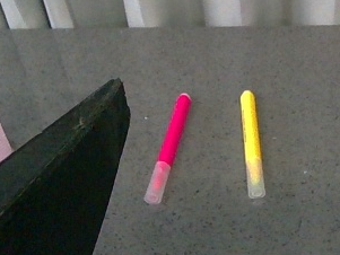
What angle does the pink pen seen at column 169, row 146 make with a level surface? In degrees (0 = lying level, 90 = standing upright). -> 3°
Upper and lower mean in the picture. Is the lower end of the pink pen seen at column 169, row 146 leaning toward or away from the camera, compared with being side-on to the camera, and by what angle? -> Toward by 39°
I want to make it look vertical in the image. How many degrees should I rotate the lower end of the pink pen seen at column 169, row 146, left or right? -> Turn it right by 18°
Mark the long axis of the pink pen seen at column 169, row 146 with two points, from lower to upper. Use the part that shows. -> column 151, row 204 and column 186, row 93
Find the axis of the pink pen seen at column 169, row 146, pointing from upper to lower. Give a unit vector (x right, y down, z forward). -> x=-0.23, y=0.73, z=-0.65
